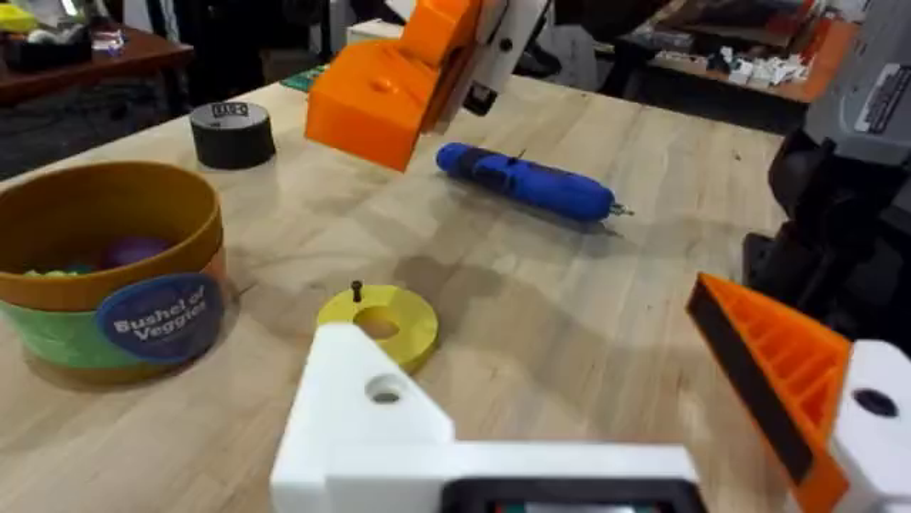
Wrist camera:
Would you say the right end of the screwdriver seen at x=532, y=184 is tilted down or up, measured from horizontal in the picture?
down
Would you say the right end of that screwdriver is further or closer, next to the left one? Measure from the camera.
closer
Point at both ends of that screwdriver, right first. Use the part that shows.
x=631, y=215 and x=437, y=153
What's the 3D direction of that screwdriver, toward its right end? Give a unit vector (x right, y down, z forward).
(0.86, 0.35, -0.37)
